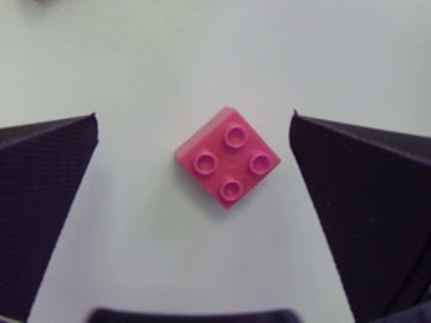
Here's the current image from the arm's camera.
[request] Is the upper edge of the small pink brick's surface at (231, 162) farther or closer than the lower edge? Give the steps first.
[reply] Normal (right, down, forward): [0.14, 0.22, -0.97]
Result: closer
